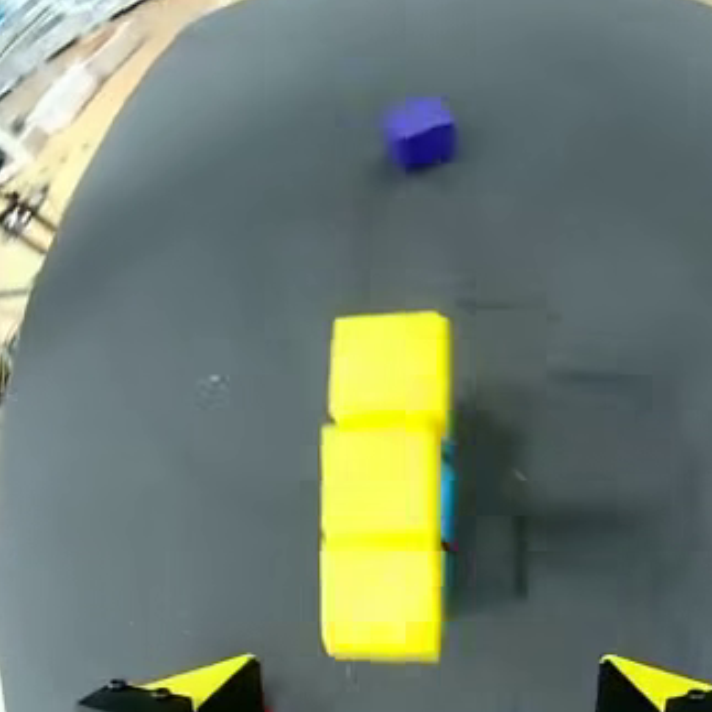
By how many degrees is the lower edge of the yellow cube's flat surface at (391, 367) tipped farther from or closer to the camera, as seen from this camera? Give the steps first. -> Normal (right, down, forward): [-0.23, -0.29, -0.93]
Result: 16° closer to the camera.
